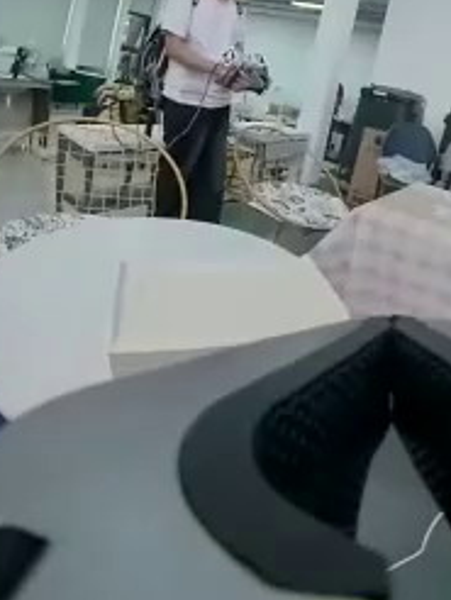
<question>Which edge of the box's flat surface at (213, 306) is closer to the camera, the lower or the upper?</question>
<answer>lower</answer>
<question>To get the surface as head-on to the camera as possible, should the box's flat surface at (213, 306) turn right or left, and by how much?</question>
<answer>turn it 3 deg left</answer>
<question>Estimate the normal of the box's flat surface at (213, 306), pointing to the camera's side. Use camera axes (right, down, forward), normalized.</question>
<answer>x=0.04, y=-0.79, z=-0.61</answer>
